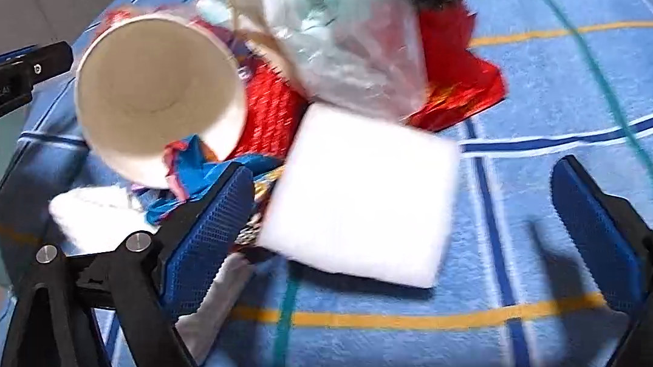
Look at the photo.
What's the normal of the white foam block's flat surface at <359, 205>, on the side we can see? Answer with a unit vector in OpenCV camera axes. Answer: [-0.12, -0.22, -0.97]
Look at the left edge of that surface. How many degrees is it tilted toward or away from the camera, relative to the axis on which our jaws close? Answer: 3 degrees toward.
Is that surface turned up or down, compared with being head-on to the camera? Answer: Up.
